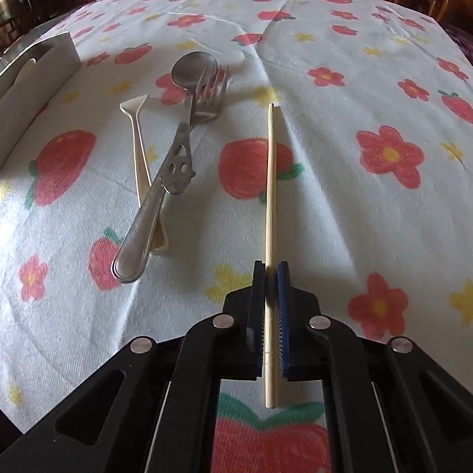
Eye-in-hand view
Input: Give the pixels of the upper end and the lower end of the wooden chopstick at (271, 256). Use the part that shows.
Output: (271, 103) and (271, 408)
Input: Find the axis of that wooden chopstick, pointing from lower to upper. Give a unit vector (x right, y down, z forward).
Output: x=0.06, y=-0.90, z=0.43
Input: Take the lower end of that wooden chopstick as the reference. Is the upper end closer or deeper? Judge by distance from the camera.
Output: Deeper.
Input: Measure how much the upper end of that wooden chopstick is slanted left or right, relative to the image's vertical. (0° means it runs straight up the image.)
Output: 0°.
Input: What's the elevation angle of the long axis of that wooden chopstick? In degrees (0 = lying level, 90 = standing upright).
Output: 3°.
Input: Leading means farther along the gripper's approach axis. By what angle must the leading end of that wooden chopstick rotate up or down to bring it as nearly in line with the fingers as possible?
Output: Turn it 43° down.
